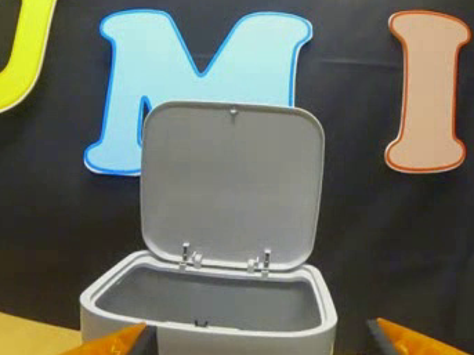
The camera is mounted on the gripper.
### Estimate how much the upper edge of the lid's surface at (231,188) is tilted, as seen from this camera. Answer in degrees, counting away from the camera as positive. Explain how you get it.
Normal (right, down, forward): (-0.05, 0.21, -0.98)
Result: -14

